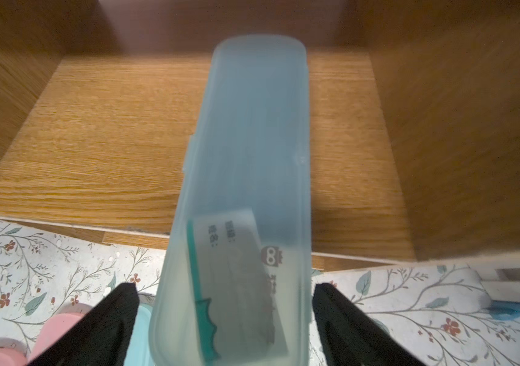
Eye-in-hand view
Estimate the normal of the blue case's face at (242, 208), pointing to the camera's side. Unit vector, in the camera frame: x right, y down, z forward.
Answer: [0.05, -0.40, -0.91]
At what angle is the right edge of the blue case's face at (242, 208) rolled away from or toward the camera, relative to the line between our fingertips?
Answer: 6° toward the camera
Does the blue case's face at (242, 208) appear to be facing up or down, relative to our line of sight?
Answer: up
